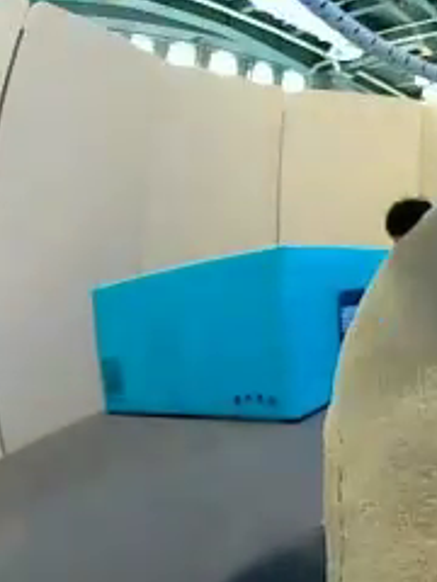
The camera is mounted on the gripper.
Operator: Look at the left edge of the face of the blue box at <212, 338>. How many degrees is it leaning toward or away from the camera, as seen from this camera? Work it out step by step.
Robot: Normal (right, down, forward): x=-0.69, y=0.10, z=-0.72
Result: 45 deg away
